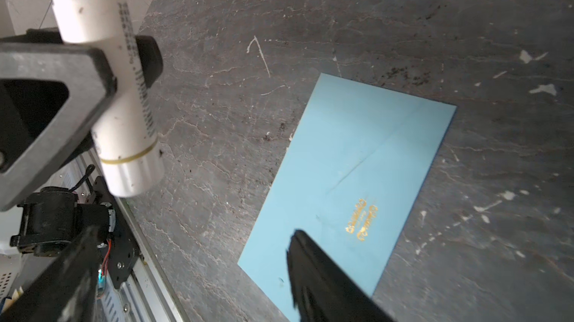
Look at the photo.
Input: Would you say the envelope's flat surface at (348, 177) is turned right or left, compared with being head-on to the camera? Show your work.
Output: Normal (right, down, forward): (-0.40, -0.12, -0.91)
Result: Left.
